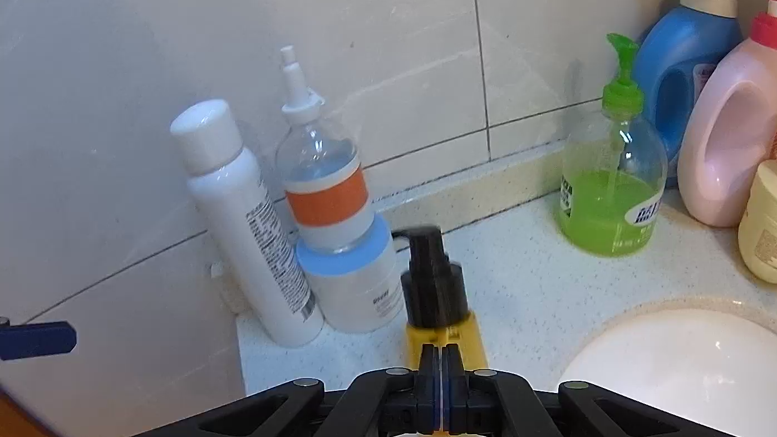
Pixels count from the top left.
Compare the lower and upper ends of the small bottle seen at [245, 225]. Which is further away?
Lower
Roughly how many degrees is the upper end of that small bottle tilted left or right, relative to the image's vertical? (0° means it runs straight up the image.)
24° left
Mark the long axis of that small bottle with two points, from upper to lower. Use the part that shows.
[197, 103] and [304, 343]
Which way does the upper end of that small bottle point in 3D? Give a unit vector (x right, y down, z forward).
[-0.18, -0.80, -0.57]
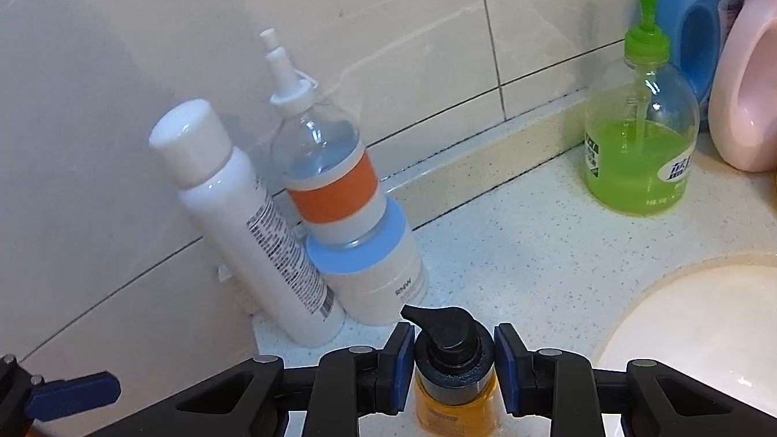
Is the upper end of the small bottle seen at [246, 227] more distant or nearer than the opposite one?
Nearer
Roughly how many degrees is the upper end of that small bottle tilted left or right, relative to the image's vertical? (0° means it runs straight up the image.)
34° left
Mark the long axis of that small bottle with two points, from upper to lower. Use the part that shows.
[173, 108] and [329, 340]
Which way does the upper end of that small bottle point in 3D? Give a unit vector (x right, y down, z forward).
[-0.29, -0.70, -0.65]
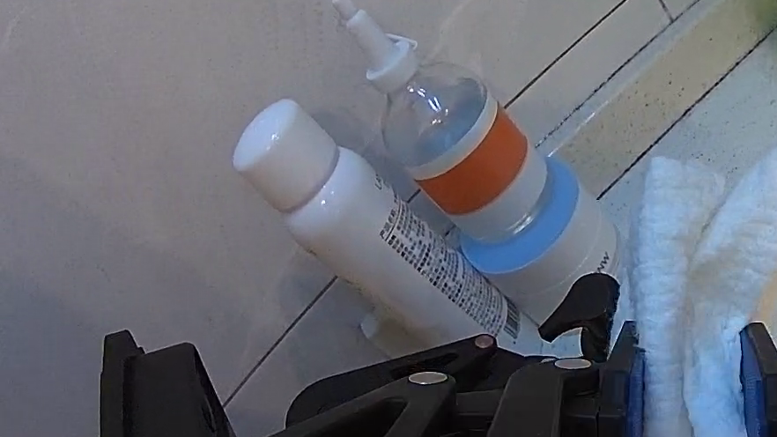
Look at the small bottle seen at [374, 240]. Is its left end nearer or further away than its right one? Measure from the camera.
Nearer
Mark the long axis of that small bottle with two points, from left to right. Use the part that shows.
[249, 123] and [509, 348]
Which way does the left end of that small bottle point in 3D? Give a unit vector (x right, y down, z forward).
[-0.67, -0.58, -0.46]
